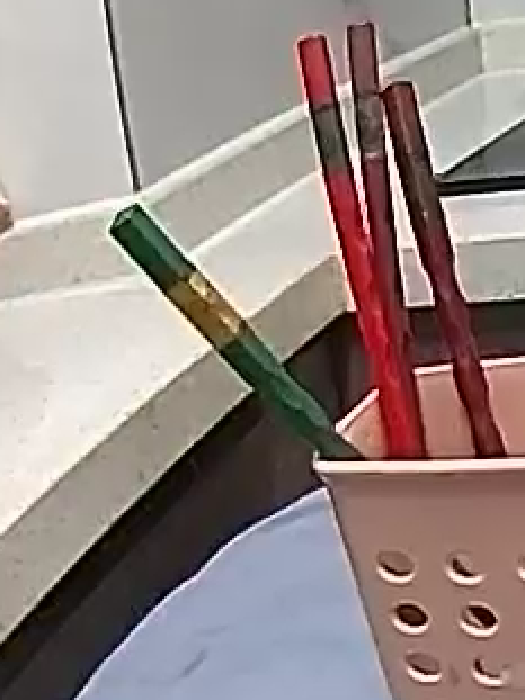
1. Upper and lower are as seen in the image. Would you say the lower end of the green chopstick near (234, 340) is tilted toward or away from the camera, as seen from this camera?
away
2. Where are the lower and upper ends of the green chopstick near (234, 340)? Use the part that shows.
(352, 467) and (119, 214)
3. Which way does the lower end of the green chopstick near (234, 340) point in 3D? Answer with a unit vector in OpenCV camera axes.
[0.64, 0.68, 0.35]
